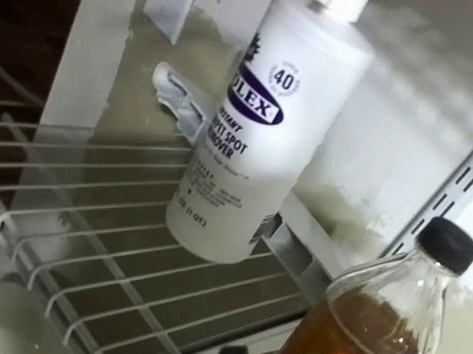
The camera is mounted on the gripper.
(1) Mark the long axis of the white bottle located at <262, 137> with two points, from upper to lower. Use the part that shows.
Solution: <338, 11> and <192, 253>
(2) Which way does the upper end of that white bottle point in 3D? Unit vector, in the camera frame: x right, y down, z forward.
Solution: (0.47, -0.77, -0.43)
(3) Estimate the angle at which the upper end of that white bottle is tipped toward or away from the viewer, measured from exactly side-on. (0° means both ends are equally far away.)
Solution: toward by 22°
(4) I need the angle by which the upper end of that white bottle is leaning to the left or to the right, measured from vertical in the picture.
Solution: right by 31°
